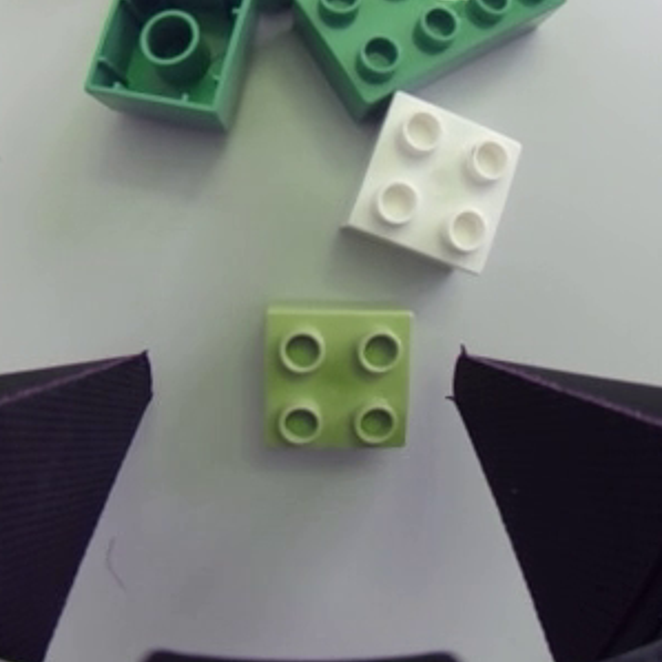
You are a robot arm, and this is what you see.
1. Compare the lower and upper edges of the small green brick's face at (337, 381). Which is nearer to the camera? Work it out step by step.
Normal (right, down, forward): x=0.04, y=0.22, z=-0.97
Result: upper
